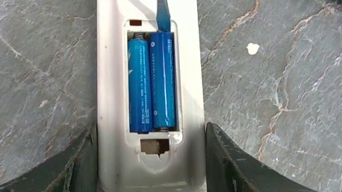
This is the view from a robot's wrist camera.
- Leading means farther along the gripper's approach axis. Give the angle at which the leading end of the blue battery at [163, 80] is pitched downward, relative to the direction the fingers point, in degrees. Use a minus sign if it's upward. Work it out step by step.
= Ends: upper [163, 32]; lower [164, 129]
Axis, lower to upper (right, down, forward): [-0.01, -0.99, 0.12]
Fingers: [-0.03, -0.77, 0.64]
Result: -33
